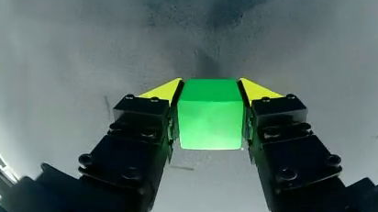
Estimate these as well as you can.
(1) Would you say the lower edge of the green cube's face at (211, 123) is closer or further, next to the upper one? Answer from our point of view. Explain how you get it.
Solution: Normal (right, down, forward): [-0.13, 0.44, -0.89]
Result: further
